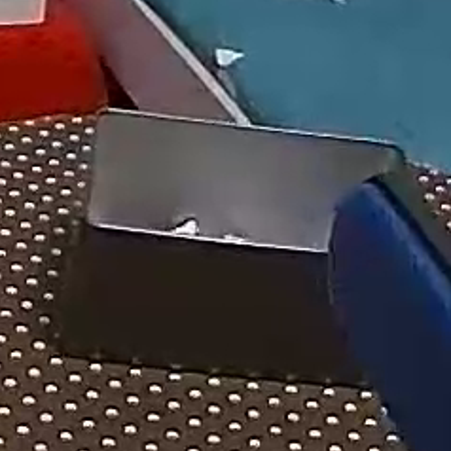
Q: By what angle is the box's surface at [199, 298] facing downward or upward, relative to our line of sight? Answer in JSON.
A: {"direction": "down", "degrees": 37}
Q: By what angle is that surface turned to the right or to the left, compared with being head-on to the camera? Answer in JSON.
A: {"direction": "right", "degrees": 2}
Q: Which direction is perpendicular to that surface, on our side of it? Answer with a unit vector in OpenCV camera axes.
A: x=0.05, y=0.55, z=-0.83
